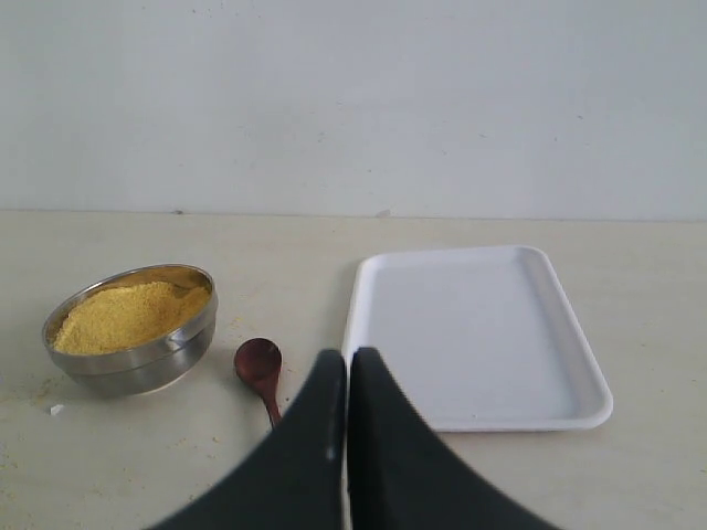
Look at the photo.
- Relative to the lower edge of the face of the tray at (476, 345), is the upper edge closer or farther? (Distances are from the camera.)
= farther
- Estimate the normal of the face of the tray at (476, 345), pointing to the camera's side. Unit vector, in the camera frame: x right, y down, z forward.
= x=-0.11, y=-0.87, z=-0.48
